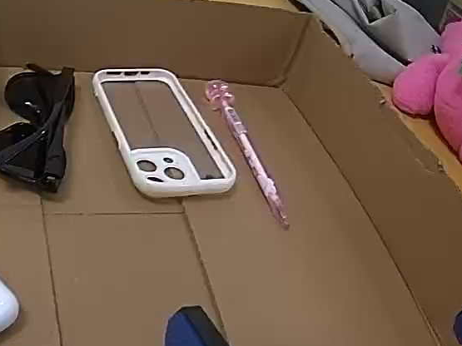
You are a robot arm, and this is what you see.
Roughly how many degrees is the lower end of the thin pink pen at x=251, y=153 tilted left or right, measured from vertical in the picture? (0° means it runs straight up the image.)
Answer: right by 27°
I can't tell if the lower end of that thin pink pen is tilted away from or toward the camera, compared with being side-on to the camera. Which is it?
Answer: toward
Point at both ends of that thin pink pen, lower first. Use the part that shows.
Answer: x=286, y=228 and x=211, y=81
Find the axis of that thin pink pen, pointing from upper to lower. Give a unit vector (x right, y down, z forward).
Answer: x=0.34, y=0.72, z=-0.61
